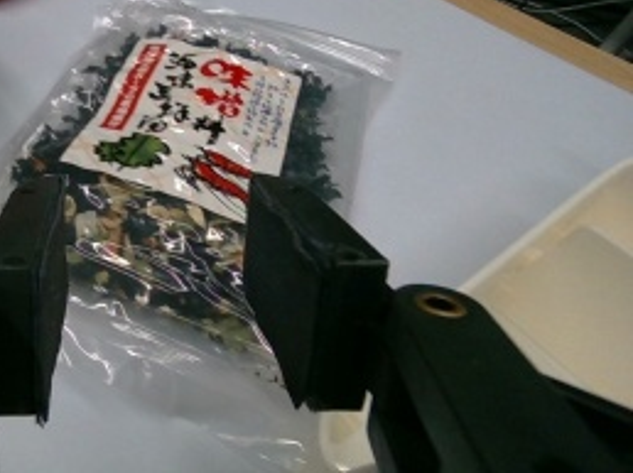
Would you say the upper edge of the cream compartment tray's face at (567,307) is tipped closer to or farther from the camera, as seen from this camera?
Closer

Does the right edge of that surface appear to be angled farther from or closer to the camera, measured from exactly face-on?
Closer

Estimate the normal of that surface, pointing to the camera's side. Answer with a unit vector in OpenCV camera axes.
(-0.66, 0.44, -0.61)

